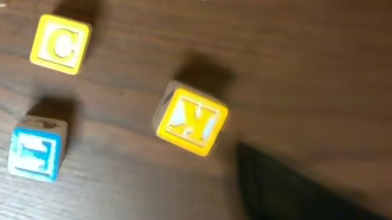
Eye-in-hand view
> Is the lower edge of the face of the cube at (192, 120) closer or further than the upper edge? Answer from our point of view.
Further.
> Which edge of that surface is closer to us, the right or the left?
Left.
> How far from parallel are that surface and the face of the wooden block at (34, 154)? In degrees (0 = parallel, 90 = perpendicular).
2°.
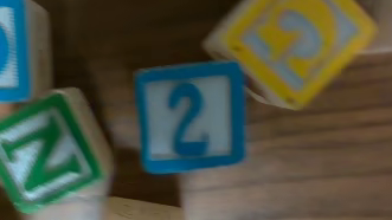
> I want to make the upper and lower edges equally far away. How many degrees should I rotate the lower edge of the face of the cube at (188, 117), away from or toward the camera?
Turn it toward the camera by 5°.
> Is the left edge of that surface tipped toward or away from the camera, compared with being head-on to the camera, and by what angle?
Toward by 7°.
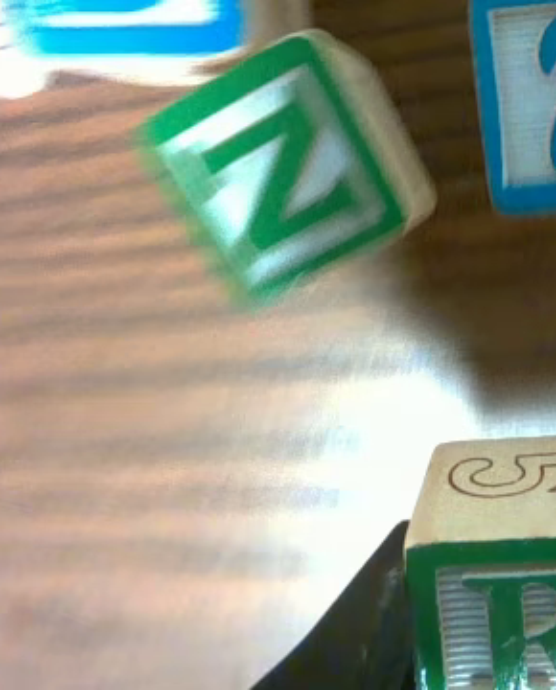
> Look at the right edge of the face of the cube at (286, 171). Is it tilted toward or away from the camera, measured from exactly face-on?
Toward.
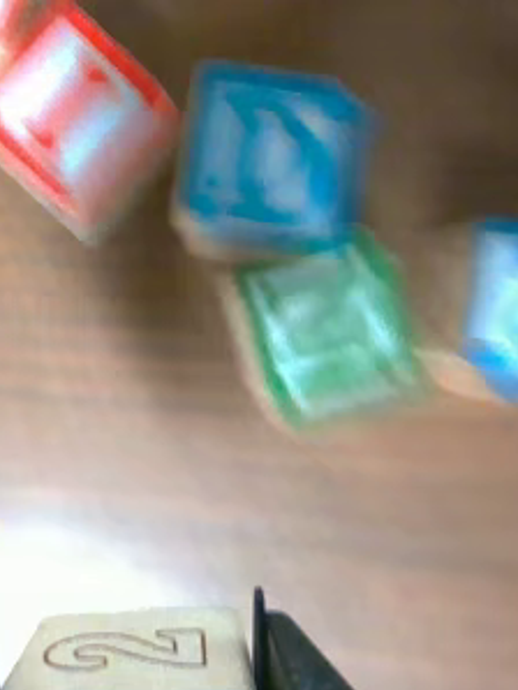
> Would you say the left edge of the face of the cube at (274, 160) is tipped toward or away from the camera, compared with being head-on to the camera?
Toward.
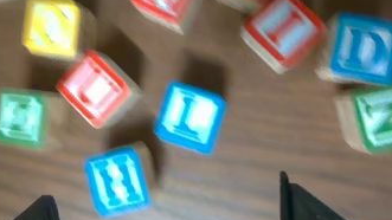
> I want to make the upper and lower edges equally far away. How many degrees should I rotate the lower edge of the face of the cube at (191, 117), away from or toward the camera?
Turn it toward the camera by 2°.
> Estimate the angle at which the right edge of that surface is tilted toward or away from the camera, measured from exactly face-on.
Toward by 5°.
